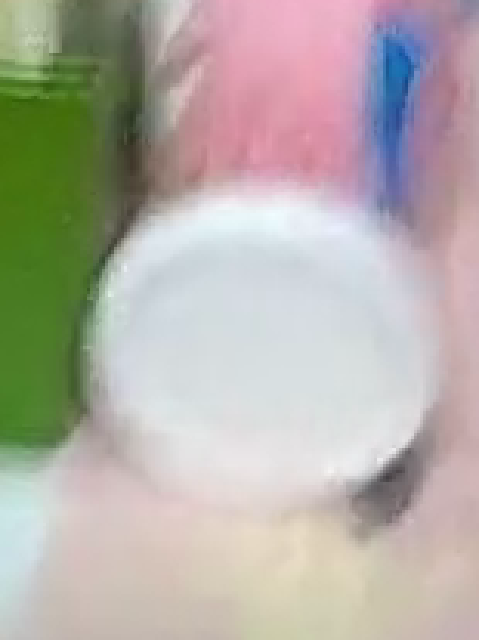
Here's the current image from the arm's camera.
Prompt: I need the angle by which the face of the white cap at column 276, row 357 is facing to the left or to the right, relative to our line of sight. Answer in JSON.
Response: {"direction": "left", "degrees": 4}

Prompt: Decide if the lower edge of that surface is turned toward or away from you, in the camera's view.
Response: away

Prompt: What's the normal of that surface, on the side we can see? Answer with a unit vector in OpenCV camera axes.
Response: x=-0.06, y=0.59, z=-0.80

